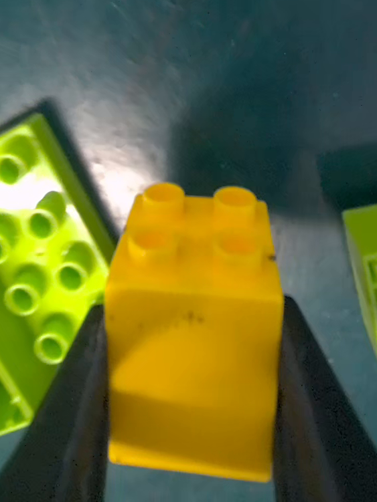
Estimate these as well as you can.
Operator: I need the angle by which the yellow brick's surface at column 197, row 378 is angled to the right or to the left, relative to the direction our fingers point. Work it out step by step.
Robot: Normal (right, down, forward): [-0.05, 0.46, -0.89]
Fingers: [-0.04, -0.73, 0.68]
Result: To the left by 6 degrees.
